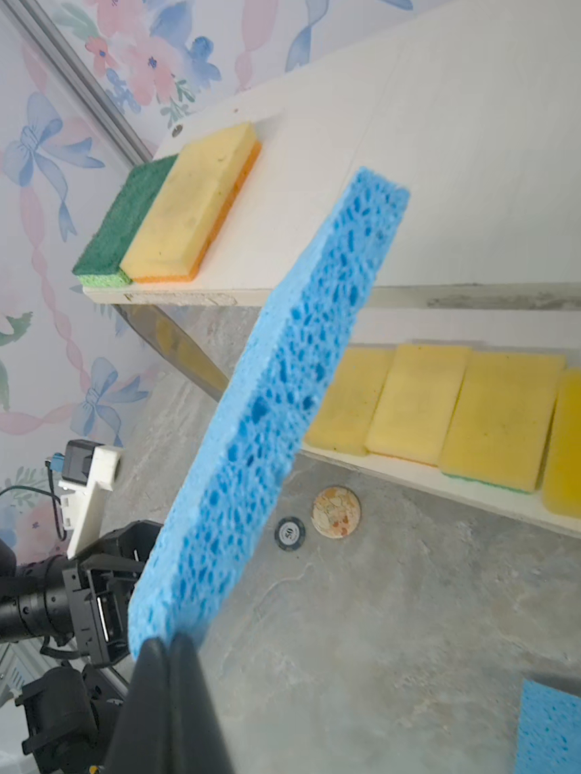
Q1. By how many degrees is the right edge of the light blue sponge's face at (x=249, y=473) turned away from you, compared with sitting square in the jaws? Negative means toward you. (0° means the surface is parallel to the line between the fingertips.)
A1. 13

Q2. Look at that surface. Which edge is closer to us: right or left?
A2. Left

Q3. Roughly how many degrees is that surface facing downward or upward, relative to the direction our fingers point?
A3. 32° up

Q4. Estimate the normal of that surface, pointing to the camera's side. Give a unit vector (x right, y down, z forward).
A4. (0.47, -0.13, -0.87)

